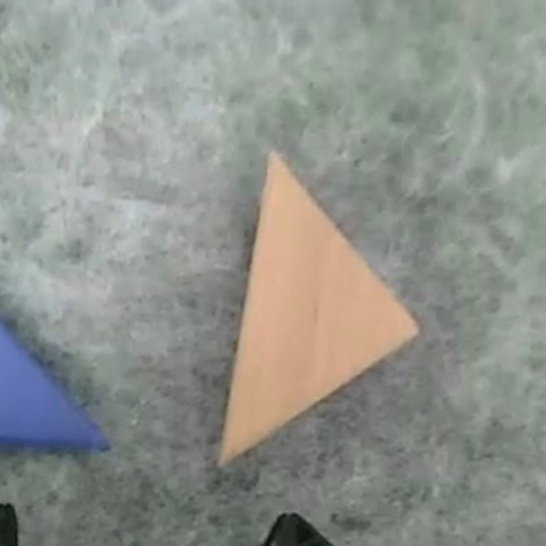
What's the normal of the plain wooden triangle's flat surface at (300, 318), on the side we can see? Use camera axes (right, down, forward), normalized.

[0.15, -0.20, -0.97]

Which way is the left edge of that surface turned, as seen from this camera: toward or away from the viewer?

toward

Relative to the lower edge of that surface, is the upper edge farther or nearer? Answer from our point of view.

farther

